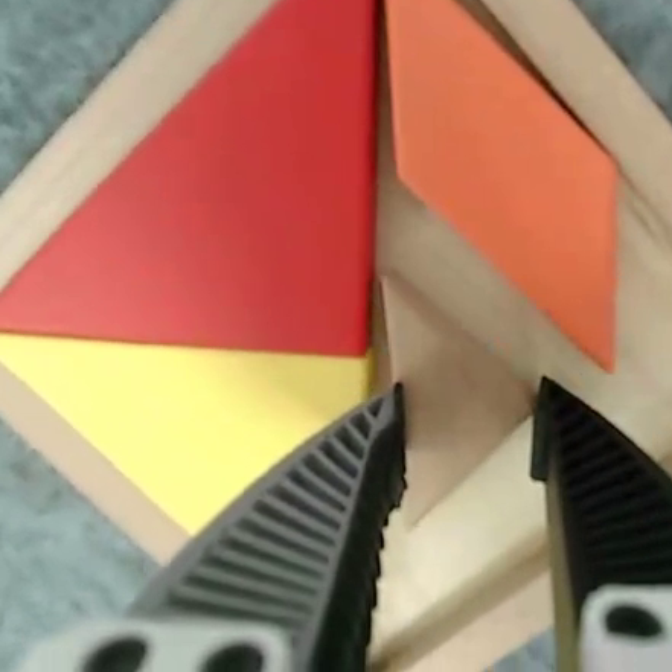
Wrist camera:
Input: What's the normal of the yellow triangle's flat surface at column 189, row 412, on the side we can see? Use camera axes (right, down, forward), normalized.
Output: x=-0.26, y=0.31, z=-0.91
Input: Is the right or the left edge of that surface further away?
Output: The left edge.
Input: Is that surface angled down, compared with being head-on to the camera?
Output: Yes.
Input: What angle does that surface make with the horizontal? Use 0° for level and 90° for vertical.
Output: 1°.
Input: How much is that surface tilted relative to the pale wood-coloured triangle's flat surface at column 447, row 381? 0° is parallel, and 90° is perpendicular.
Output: 13°.
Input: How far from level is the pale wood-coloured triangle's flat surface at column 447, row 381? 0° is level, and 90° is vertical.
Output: 14°.
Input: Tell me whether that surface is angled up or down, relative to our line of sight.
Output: Down.
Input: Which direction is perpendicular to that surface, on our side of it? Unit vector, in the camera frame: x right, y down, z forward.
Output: x=-0.11, y=0.15, z=-0.98
